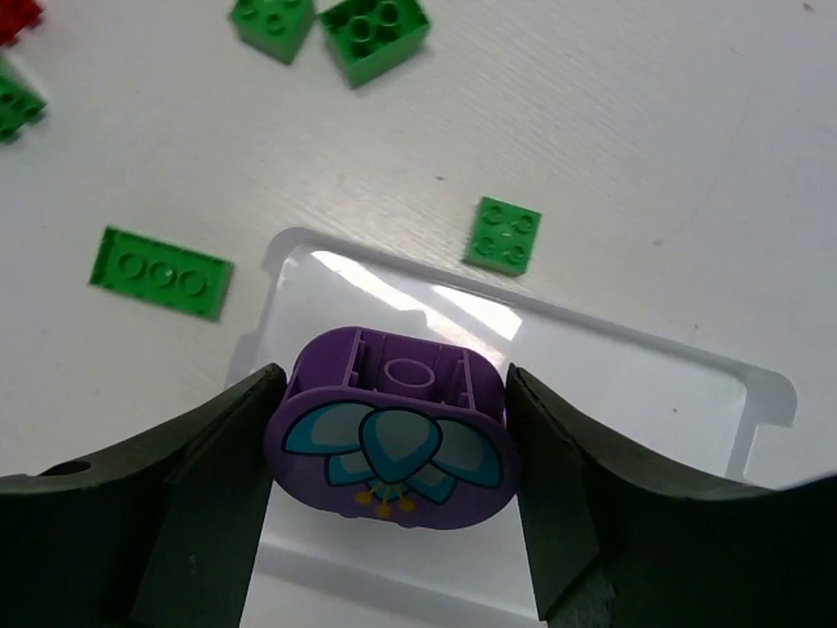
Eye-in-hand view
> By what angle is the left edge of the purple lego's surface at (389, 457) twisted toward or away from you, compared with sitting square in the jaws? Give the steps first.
Normal (right, down, forward): x=-0.02, y=0.39, z=-0.92
Line between the fingertips: x=1.00, y=0.01, z=0.00
Result: away by 1 deg
